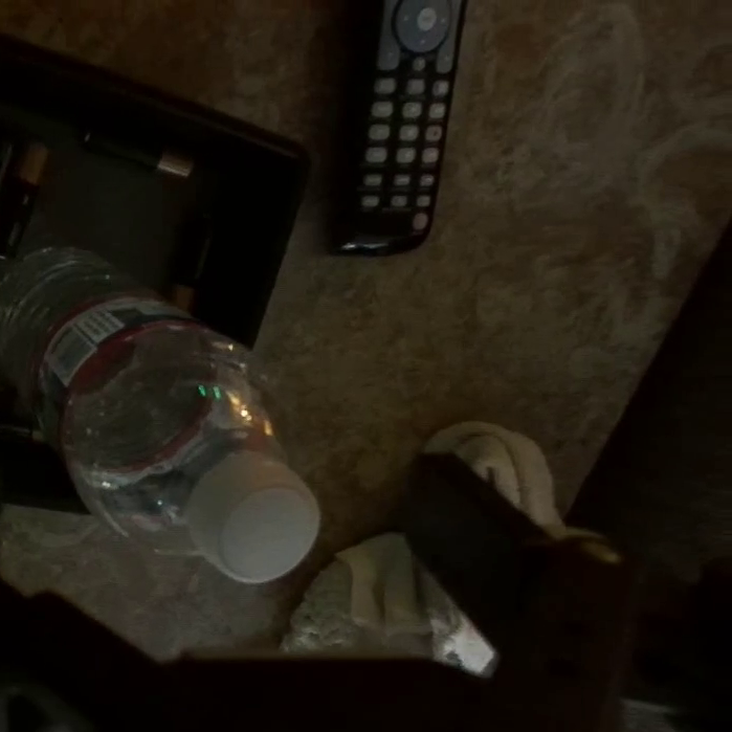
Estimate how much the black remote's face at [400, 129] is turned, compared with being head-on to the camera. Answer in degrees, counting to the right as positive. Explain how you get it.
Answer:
Normal (right, down, forward): x=0.51, y=0.30, z=-0.81
Result: 33
